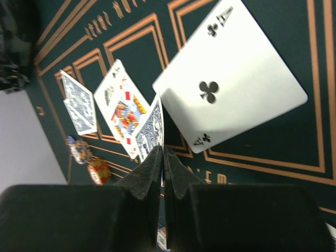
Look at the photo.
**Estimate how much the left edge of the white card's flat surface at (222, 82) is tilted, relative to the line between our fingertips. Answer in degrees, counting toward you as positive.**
-45

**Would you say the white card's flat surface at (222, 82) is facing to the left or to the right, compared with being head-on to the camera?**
Left

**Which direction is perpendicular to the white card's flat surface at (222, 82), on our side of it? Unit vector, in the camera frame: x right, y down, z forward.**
[-0.70, 0.37, -0.61]

